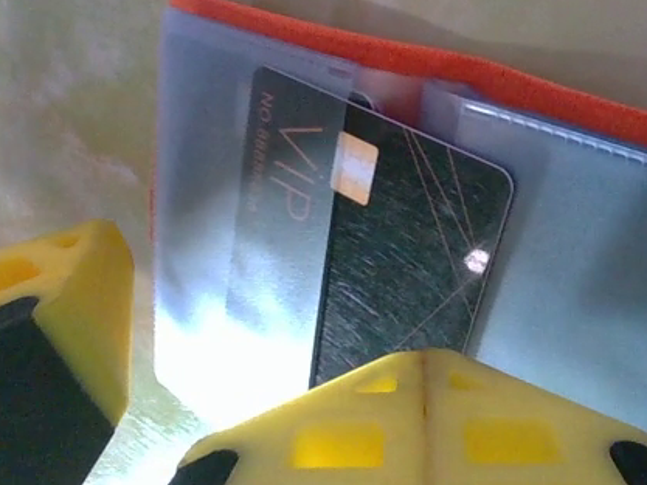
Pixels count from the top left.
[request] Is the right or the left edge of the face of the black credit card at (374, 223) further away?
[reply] the left edge
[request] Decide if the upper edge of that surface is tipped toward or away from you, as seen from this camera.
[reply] toward me
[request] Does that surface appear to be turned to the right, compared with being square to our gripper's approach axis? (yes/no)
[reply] no
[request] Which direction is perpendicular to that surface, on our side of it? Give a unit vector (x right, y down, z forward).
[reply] (-0.67, 0.32, -0.67)
